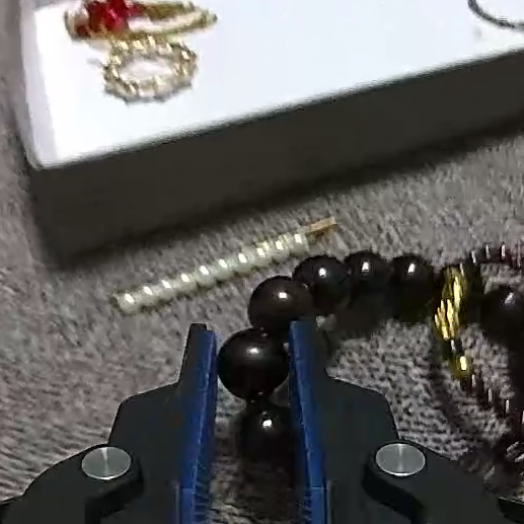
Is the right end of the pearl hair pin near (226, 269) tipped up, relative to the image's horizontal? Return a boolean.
True

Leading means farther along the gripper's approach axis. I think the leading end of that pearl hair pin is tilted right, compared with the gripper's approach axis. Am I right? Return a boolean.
True

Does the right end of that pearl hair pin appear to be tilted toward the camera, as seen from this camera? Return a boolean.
False

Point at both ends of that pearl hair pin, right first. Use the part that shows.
(337, 226) and (115, 310)

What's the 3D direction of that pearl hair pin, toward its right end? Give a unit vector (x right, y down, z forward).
(0.92, -0.35, 0.19)

